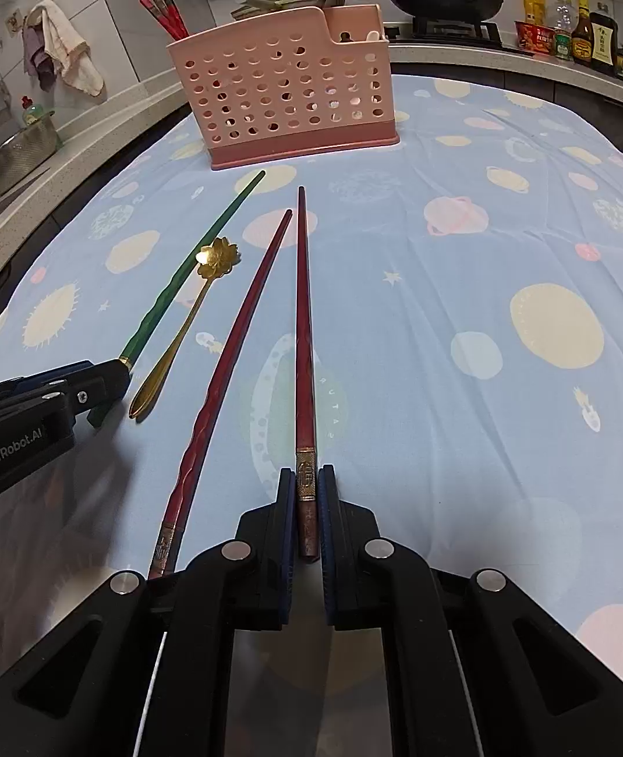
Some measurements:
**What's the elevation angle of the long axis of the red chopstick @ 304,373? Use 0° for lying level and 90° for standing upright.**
1°

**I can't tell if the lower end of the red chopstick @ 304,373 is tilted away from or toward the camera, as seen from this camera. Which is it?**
toward the camera

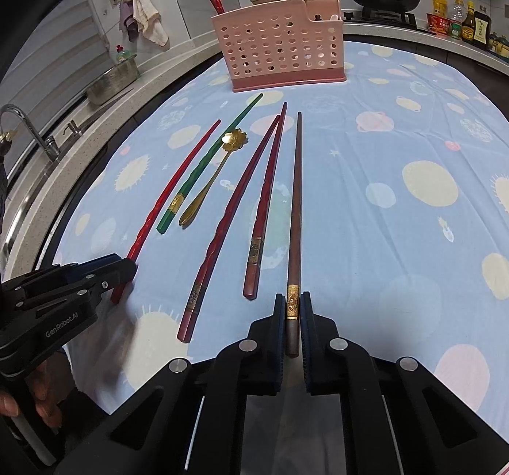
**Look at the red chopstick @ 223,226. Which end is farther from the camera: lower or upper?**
the upper end

